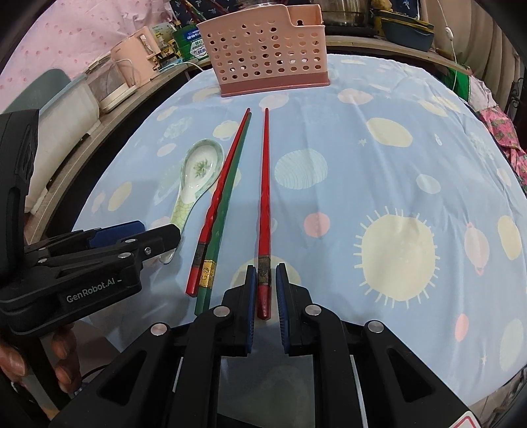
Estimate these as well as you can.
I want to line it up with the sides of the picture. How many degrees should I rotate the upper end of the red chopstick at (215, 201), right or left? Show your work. Ends: upper (249, 108); lower (189, 296)
Result: turn it left by 18°
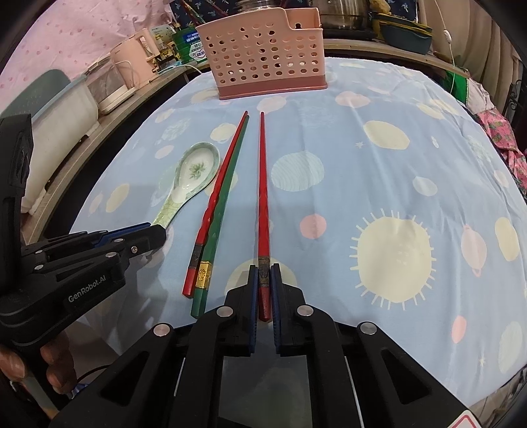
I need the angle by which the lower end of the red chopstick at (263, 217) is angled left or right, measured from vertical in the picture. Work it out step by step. Ends: lower (264, 321); upper (262, 112)
Result: right by 1°
